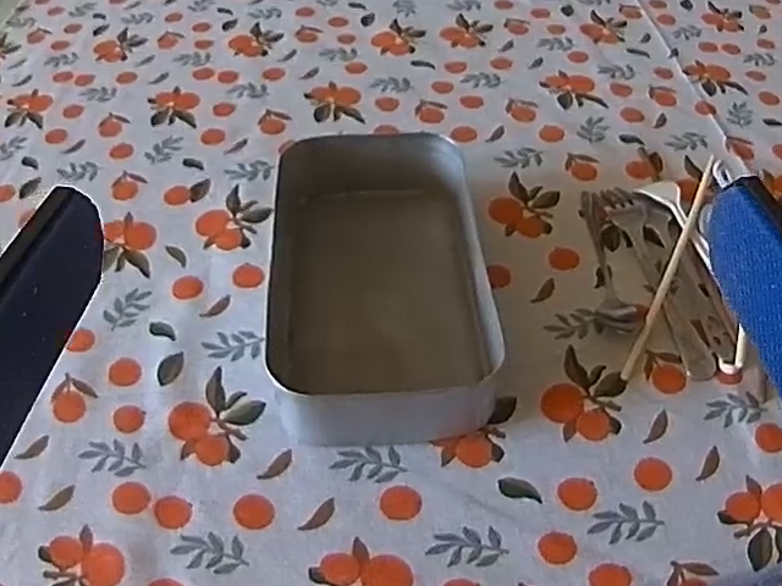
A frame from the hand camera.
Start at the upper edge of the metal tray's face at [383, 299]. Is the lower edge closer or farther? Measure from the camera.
Closer
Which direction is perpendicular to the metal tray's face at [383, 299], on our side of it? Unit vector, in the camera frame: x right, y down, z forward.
x=0.00, y=-0.63, z=-0.78
